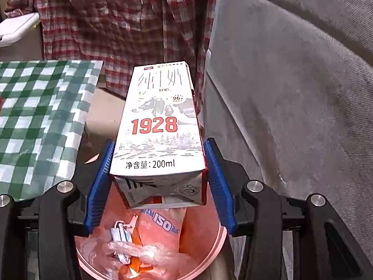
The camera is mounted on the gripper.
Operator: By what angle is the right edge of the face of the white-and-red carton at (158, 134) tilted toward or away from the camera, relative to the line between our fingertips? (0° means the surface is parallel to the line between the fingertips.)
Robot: 9 degrees toward.
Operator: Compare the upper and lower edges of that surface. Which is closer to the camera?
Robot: Lower.
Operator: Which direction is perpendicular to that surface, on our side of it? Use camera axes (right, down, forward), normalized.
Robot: [-0.06, -0.60, -0.80]
